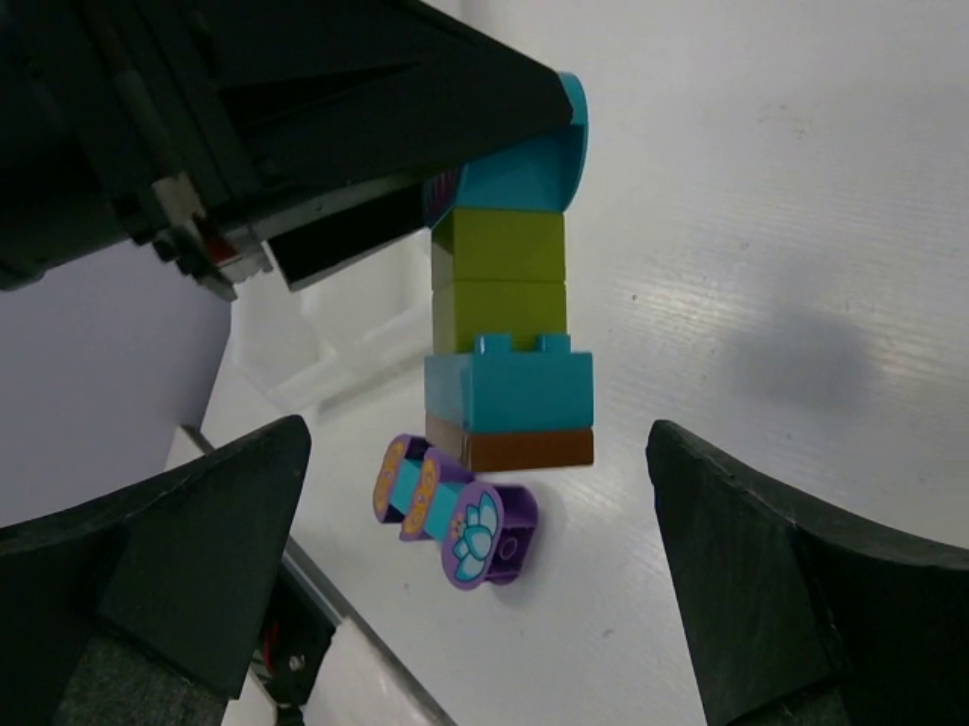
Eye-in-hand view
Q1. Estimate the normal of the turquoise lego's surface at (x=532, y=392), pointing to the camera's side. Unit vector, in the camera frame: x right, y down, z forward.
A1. (0.22, -0.01, -0.98)

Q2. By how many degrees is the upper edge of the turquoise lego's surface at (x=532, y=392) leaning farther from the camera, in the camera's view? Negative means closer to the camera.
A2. -2

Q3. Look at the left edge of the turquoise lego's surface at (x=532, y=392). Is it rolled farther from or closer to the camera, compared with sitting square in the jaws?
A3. closer

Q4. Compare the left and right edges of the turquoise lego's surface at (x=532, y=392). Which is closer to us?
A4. left

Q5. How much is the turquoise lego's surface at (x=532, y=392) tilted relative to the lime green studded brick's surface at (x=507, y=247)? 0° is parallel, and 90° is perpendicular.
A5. 1°

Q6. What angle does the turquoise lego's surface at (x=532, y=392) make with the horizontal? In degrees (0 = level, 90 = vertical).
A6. 57°

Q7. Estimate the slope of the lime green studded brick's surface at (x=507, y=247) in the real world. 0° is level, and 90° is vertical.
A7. 56°

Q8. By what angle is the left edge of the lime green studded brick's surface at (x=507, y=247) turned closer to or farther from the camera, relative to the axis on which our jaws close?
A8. closer by 13°

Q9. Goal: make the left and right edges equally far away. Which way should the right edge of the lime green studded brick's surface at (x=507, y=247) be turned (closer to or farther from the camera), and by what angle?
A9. turn it closer to the camera by 14°

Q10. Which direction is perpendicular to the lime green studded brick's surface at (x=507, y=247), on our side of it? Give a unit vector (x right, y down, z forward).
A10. (0.20, 0.01, -0.98)

